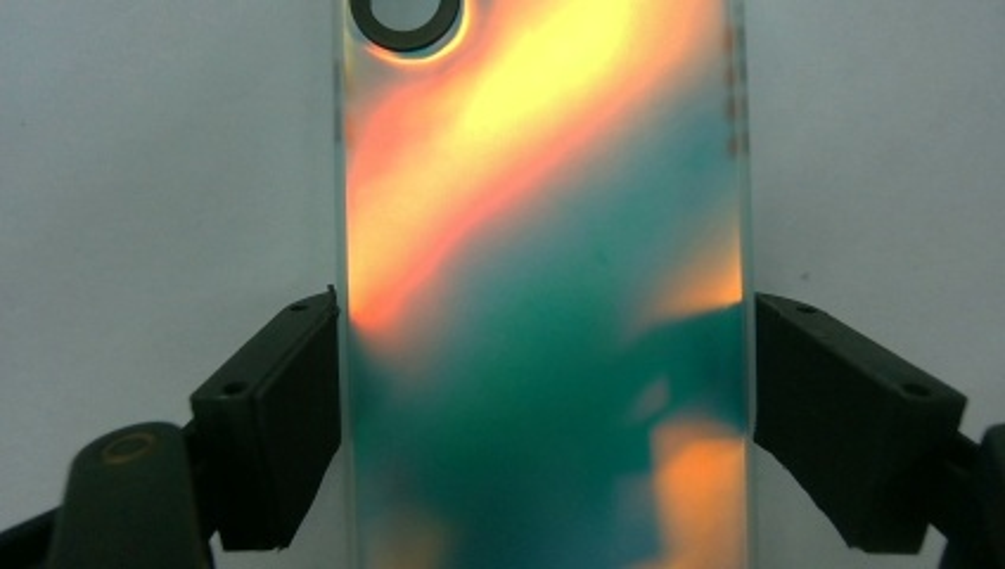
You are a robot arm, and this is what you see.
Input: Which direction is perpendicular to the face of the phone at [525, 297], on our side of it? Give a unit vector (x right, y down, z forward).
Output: (0.01, 0.01, -1.00)
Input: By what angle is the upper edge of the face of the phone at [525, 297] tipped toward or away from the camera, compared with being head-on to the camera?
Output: 2 degrees toward the camera
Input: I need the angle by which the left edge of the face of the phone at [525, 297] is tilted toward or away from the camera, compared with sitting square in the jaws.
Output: 1 degree toward the camera
